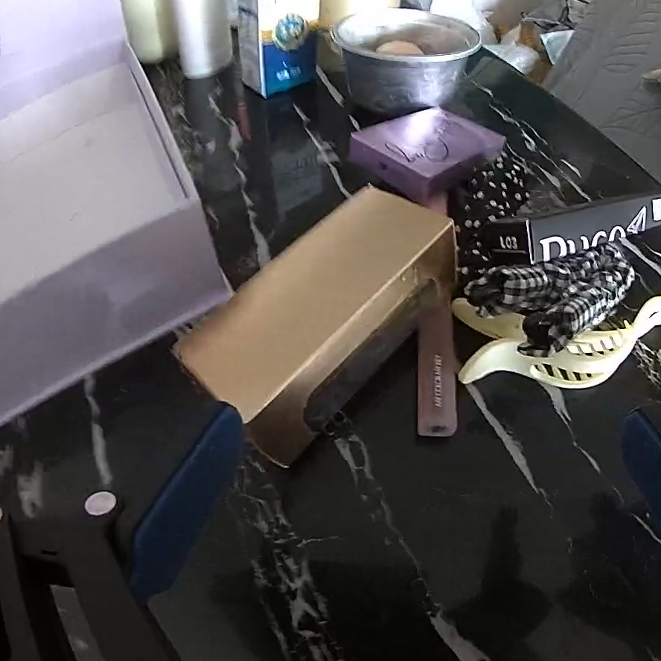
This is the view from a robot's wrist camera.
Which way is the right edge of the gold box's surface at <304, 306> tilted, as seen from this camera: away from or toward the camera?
Toward

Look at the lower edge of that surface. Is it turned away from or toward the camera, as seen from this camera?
Toward

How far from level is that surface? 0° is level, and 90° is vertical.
6 degrees

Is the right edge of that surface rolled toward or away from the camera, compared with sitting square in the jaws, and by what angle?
Away by 1 degree

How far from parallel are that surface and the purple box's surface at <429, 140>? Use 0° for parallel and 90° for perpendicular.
15 degrees

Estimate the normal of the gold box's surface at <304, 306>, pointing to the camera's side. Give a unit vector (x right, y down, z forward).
x=-0.14, y=-0.55, z=-0.82

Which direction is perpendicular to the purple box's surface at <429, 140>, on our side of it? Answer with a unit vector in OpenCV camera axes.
x=0.10, y=-0.63, z=-0.77

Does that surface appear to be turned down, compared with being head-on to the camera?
No

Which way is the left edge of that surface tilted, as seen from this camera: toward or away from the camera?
Toward

